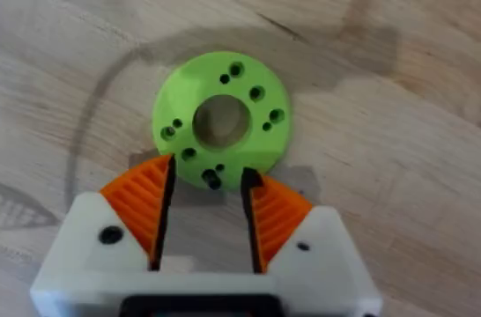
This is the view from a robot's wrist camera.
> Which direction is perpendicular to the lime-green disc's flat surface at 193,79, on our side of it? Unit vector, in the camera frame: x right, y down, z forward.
x=0.14, y=0.25, z=-0.96
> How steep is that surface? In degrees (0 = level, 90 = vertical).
2 degrees
